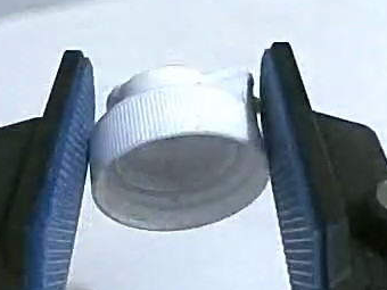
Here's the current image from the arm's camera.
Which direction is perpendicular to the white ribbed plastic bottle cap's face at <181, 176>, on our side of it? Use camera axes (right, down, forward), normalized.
[0.06, 0.78, -0.63]
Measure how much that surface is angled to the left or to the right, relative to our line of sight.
4° to the right.
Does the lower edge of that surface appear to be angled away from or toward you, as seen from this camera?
Away from me.
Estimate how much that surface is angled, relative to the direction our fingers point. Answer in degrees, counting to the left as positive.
-1
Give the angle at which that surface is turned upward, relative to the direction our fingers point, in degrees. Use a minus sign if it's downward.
-15
